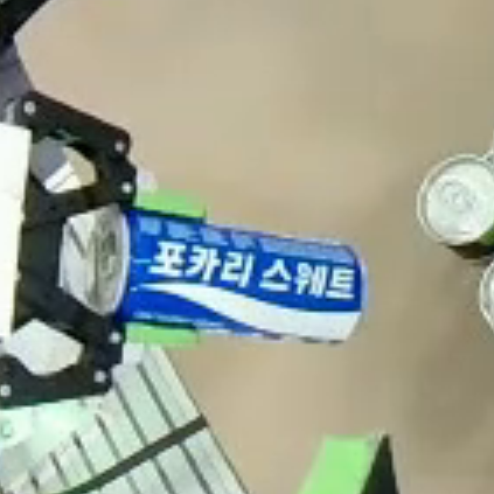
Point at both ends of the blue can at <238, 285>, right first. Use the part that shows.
<360, 304> and <117, 264>
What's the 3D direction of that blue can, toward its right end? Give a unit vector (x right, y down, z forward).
[0.89, 0.16, 0.43]
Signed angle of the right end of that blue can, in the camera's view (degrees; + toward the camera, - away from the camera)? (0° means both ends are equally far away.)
-25
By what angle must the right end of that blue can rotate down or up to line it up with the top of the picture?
turn it 9 degrees up
